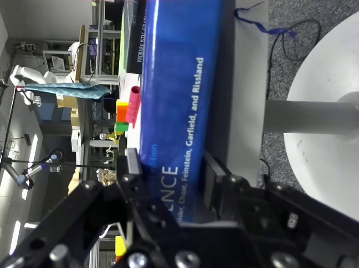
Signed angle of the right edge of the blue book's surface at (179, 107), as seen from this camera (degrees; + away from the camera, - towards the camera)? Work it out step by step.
Normal (right, down, forward): [0.20, 0.28, -0.94]
Result: 12
